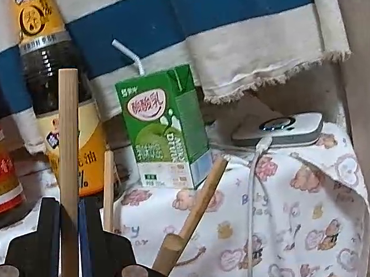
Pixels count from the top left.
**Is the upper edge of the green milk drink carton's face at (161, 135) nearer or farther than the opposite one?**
nearer

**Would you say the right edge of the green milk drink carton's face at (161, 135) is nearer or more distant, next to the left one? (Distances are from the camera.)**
nearer

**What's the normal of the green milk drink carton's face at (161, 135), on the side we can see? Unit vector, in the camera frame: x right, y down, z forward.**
x=-0.51, y=0.32, z=-0.80

